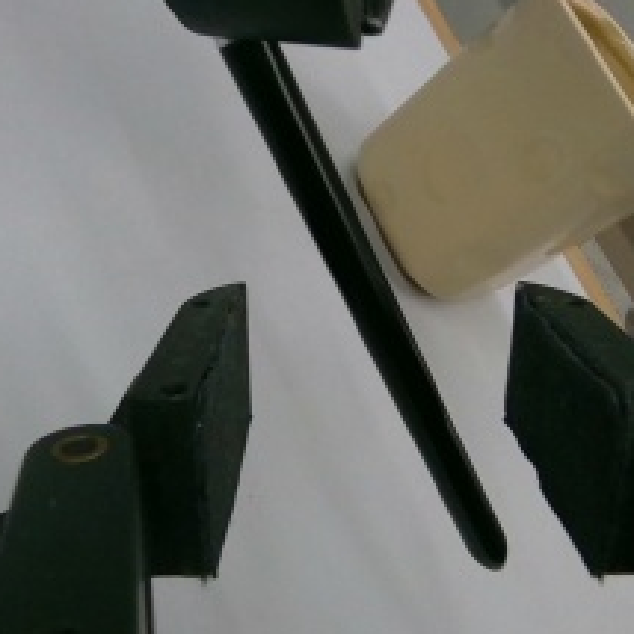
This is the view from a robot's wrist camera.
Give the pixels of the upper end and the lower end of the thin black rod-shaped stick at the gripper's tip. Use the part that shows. (242, 36) and (497, 566)
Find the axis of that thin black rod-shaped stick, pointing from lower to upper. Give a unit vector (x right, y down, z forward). x=-0.43, y=-0.83, z=-0.35
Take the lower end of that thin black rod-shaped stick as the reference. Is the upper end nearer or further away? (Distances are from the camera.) nearer
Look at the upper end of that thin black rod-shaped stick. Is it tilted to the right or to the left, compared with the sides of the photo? left
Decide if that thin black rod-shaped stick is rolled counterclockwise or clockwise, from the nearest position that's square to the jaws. CCW
